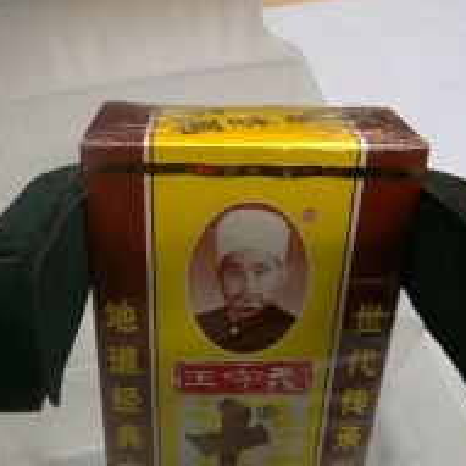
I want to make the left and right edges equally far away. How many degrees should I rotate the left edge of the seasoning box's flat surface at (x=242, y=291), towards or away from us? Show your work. Normal (right, down, forward): (0.06, 0.43, -0.90)
Result: turn it 5 degrees away from us
